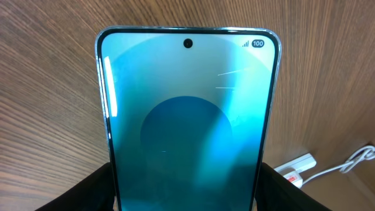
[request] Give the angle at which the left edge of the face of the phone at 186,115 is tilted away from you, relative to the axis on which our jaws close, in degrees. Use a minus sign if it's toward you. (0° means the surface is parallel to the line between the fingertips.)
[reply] 2
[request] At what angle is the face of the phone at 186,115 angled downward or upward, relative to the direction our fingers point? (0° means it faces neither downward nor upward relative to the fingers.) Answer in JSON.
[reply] {"direction": "up", "degrees": 7}
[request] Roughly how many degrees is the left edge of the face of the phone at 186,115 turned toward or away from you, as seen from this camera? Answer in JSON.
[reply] {"direction": "away", "degrees": 3}
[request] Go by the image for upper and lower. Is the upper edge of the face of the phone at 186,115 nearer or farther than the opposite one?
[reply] Nearer.
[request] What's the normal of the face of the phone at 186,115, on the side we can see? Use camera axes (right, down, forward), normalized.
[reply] (-0.03, 0.32, -0.95)
